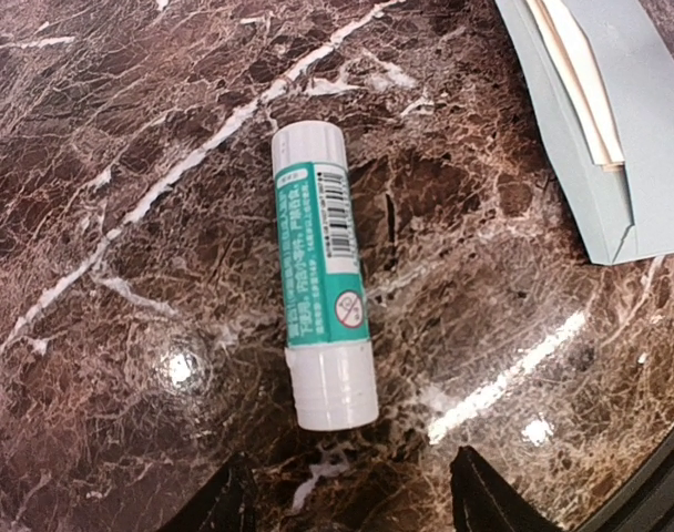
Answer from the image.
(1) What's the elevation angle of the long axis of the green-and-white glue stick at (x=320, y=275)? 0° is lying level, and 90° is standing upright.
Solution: 1°
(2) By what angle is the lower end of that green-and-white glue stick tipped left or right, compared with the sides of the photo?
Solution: 6° right
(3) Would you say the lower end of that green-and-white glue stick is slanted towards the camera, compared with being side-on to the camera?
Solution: yes
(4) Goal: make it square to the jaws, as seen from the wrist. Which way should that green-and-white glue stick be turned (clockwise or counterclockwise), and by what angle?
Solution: turn it 7° clockwise
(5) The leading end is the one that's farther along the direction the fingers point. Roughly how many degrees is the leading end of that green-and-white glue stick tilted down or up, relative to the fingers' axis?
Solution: 57° up
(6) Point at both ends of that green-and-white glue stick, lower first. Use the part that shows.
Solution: (x=338, y=429) and (x=305, y=121)
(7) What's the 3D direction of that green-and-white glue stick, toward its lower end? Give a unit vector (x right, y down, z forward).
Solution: x=0.11, y=0.98, z=-0.17
